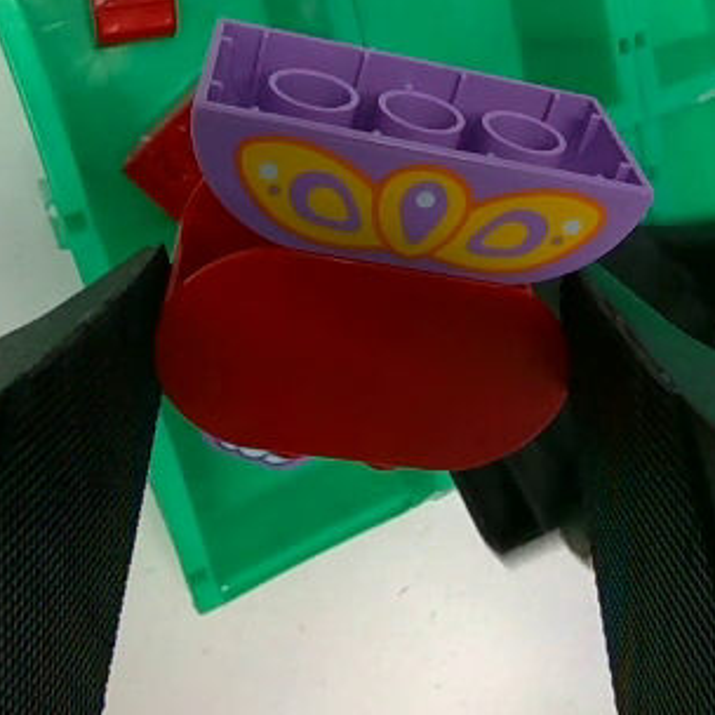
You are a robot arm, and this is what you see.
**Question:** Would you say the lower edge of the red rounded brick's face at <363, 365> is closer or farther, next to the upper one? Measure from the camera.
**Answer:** farther

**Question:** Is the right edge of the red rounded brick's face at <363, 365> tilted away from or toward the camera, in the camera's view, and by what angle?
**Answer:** away from the camera by 4°

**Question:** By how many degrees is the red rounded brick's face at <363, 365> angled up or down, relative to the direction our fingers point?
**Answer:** up by 22°

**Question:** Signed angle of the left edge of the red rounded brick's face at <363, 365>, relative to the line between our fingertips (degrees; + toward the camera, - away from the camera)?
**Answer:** 6

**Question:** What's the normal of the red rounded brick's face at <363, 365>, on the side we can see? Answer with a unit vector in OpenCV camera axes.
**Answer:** x=0.04, y=0.65, z=-0.76

